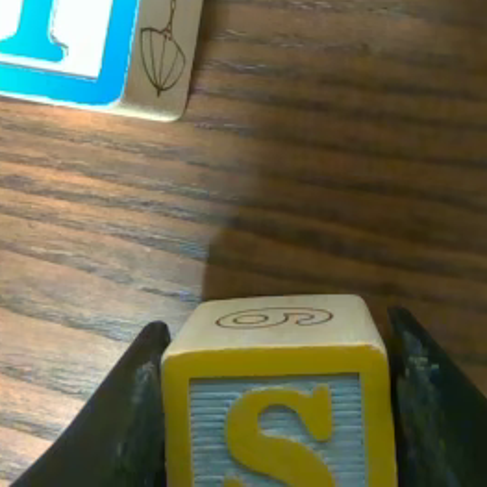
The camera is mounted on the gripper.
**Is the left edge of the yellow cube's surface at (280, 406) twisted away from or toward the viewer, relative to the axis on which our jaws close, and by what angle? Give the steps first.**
Normal (right, down, forward): x=-0.06, y=0.12, z=-0.99
Line between the fingertips: x=1.00, y=0.01, z=-0.04
Result: 2 degrees away from the viewer

